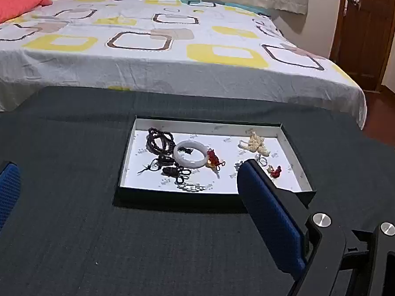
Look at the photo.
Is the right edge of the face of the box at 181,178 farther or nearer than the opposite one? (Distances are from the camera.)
farther
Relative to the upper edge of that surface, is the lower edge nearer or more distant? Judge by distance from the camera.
nearer
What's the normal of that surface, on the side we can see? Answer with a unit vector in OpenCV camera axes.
x=0.15, y=-0.78, z=-0.61
